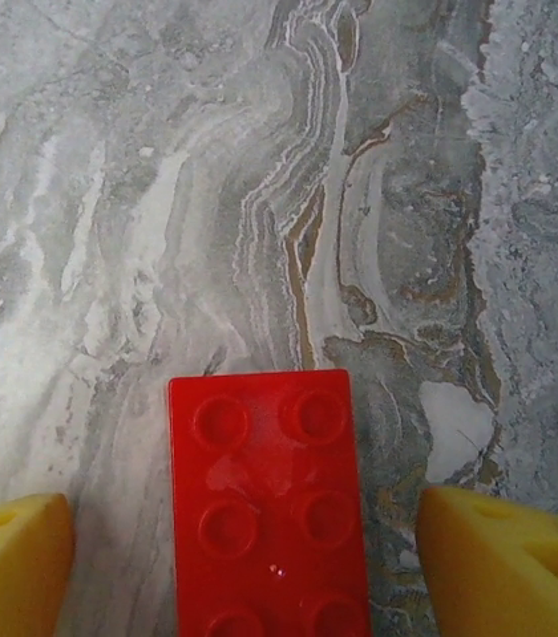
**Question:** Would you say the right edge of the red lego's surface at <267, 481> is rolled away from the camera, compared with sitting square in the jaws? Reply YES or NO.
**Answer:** YES

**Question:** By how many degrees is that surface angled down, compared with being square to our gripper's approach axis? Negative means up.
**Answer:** -36

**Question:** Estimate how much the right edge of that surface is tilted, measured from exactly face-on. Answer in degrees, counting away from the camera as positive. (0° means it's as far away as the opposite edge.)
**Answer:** 11

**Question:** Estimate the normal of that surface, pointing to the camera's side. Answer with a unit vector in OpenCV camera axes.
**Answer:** x=0.21, y=-0.18, z=-0.96

